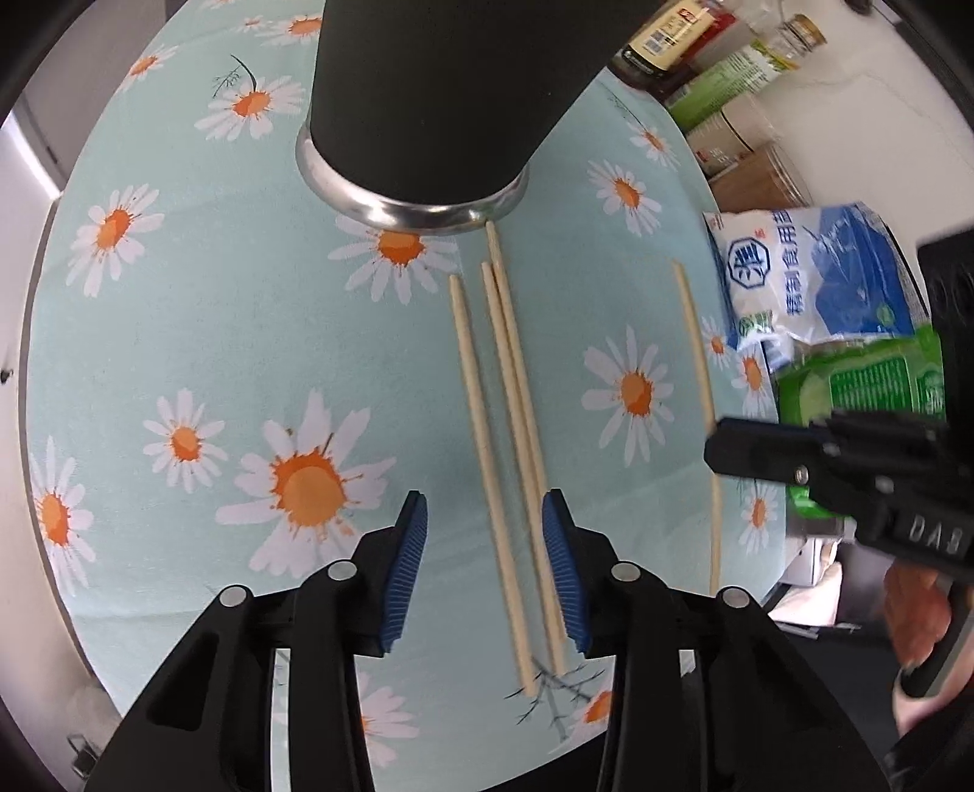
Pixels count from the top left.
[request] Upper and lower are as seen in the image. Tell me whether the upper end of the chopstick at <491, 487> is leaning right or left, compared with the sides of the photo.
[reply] Left
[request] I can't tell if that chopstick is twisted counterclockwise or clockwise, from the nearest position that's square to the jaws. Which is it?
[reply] Counterclockwise
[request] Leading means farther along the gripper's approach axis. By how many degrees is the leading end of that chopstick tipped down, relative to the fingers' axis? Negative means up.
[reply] -71
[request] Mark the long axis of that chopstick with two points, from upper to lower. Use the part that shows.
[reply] <453, 274> and <532, 696>
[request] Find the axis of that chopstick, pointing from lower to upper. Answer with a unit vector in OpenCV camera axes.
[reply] x=-0.18, y=-0.98, z=0.09
